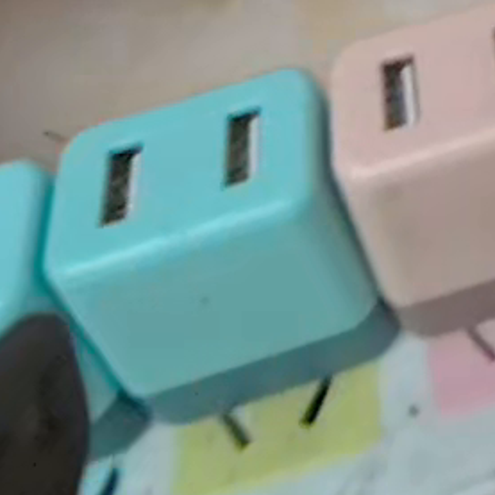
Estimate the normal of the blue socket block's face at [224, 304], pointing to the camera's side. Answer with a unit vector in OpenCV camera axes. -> [0.03, 0.81, -0.59]
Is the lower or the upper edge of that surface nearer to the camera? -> The upper edge
